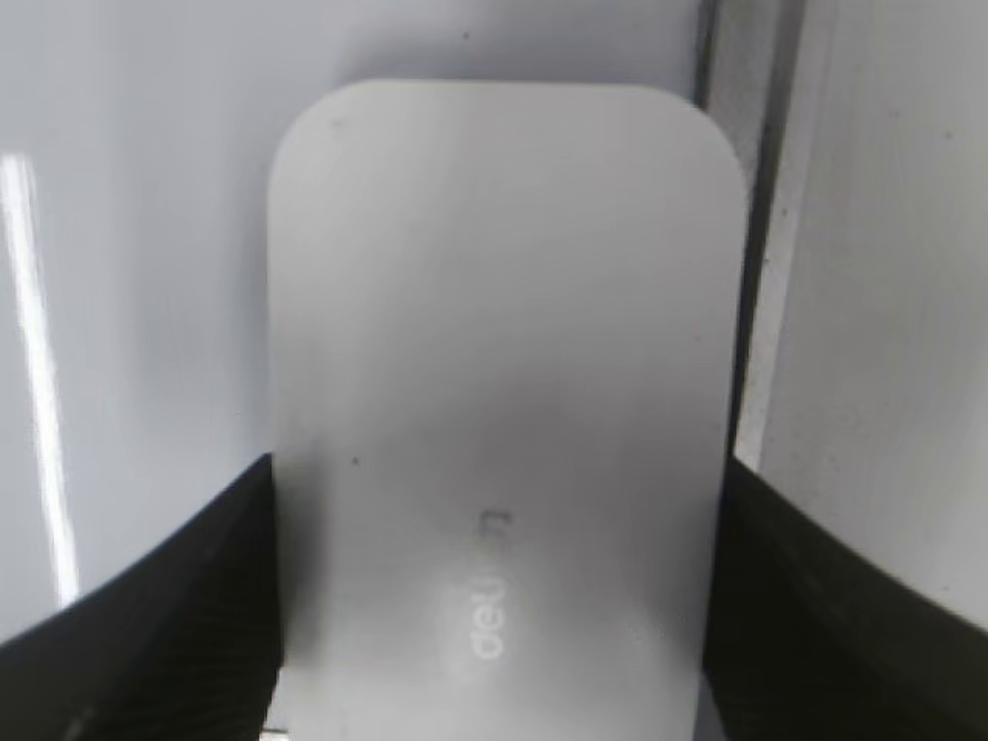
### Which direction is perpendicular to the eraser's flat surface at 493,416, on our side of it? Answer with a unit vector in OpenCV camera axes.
[0.00, 0.17, -0.98]

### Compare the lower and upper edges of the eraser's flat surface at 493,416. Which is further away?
lower

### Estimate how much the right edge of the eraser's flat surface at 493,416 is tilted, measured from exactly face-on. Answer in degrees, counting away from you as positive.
0

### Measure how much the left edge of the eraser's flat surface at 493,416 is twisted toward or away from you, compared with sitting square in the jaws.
1 degree away

